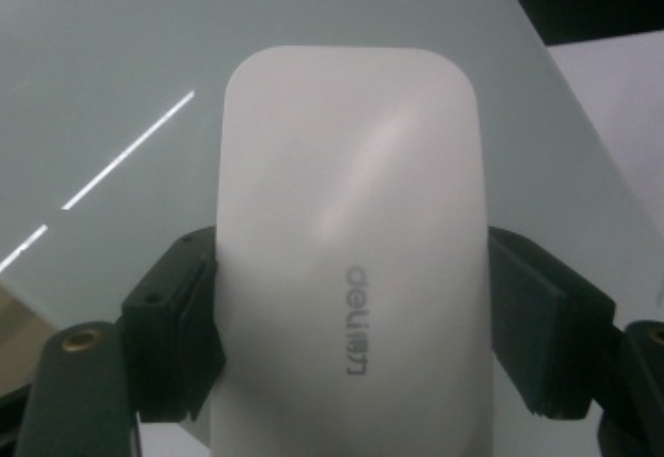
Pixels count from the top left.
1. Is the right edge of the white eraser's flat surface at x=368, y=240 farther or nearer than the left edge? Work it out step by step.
Normal (right, down, forward): [0.08, -0.17, -0.98]
Result: Farther.
